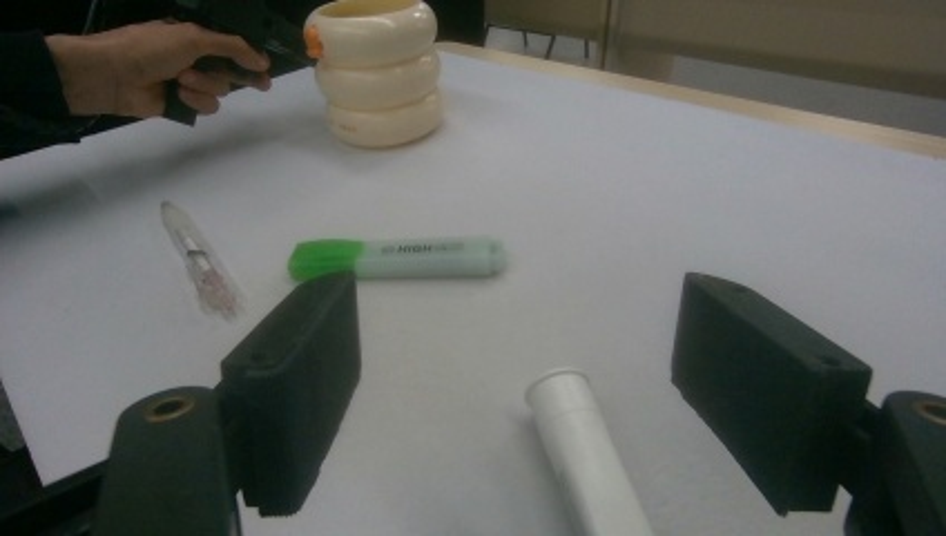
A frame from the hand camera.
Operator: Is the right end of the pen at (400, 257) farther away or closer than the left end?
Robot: closer
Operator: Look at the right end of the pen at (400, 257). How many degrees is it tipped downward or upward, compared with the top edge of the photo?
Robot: 1 deg up
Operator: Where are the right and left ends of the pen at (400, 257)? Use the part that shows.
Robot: (505, 256) and (288, 259)
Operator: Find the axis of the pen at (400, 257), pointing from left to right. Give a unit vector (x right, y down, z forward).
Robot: [1.00, -0.01, -0.09]
